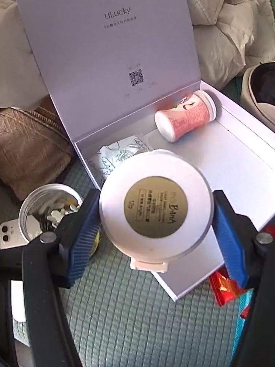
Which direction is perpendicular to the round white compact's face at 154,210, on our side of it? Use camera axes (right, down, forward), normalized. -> [-0.14, -0.11, -0.98]
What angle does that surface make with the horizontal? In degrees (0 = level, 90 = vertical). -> 21 degrees
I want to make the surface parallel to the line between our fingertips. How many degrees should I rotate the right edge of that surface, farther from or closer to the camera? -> Turn it farther from the camera by 4 degrees
